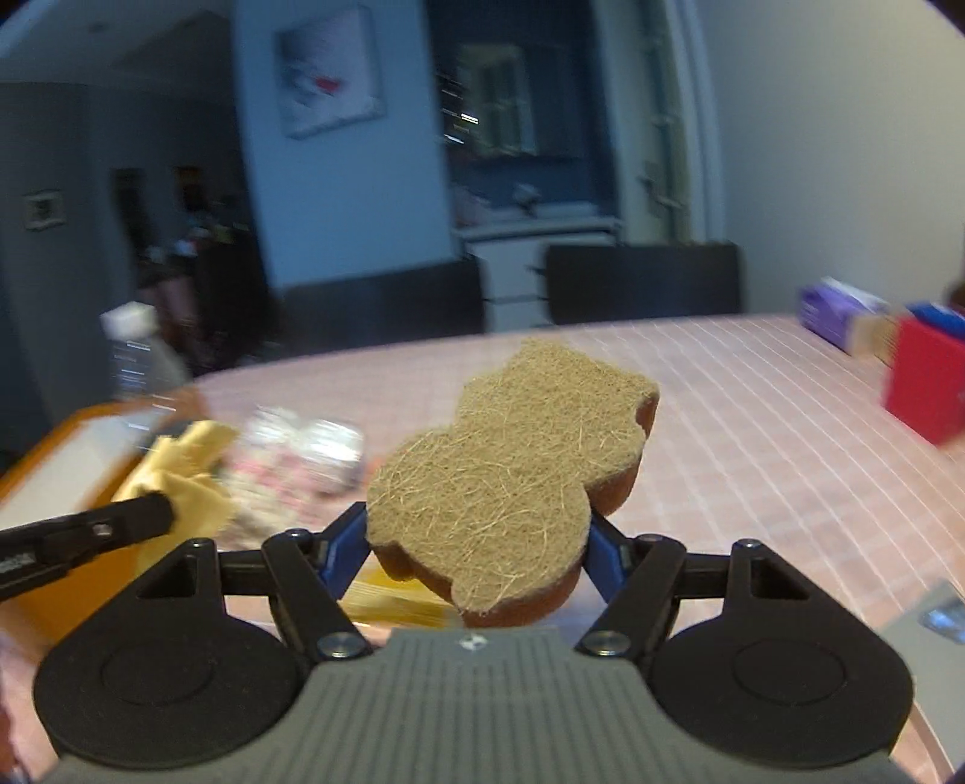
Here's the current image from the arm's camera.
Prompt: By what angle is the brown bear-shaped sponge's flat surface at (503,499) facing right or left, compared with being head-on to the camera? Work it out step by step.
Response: Normal (right, down, forward): x=-0.14, y=-0.77, z=-0.62
Result: Left by 8°

